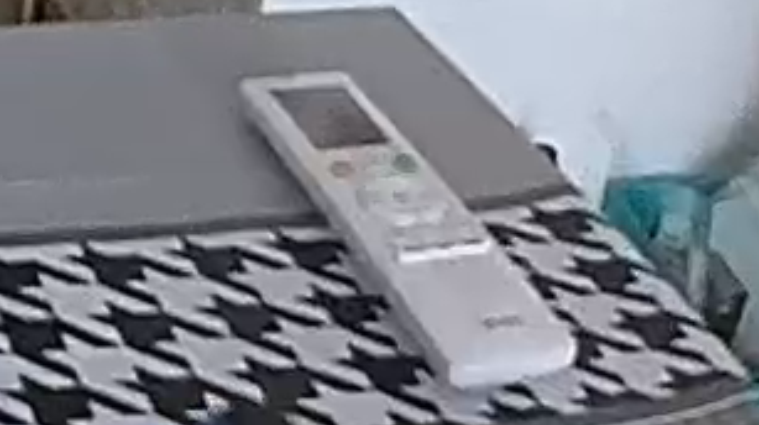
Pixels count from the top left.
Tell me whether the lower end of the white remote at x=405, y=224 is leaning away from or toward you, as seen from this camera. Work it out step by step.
Ends: lower x=539, y=391; upper x=264, y=61
Axis, upper to lower (right, down, forward): [0.45, 0.52, -0.73]
Result: toward me
